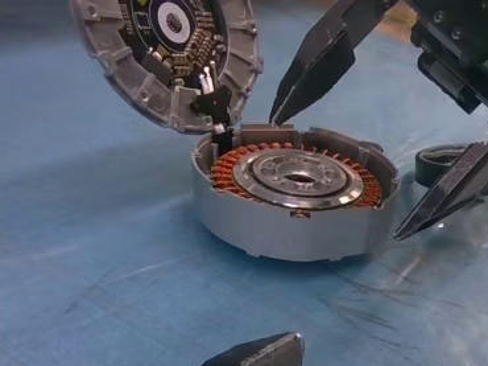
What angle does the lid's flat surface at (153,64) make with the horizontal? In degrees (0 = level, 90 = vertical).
71 degrees
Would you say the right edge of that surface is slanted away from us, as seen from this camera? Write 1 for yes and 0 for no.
1
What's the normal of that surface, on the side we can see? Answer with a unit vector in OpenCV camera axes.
x=0.60, y=0.09, z=-0.79
